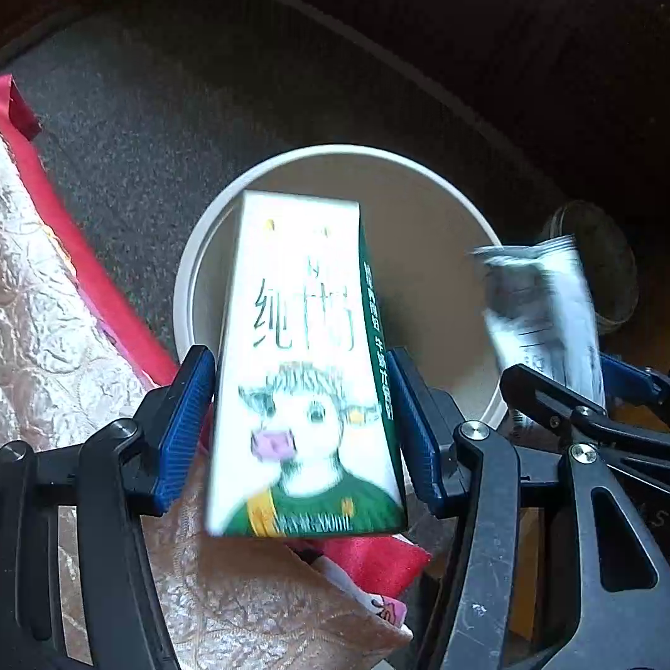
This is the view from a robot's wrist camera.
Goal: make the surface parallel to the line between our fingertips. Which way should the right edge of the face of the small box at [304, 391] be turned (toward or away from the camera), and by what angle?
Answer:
Turn it 3° toward the camera
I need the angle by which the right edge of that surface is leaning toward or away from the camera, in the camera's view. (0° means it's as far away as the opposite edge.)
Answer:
5° away
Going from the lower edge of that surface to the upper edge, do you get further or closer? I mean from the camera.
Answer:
Further
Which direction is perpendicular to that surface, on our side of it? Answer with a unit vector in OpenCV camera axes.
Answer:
(0.14, -0.46, -0.88)
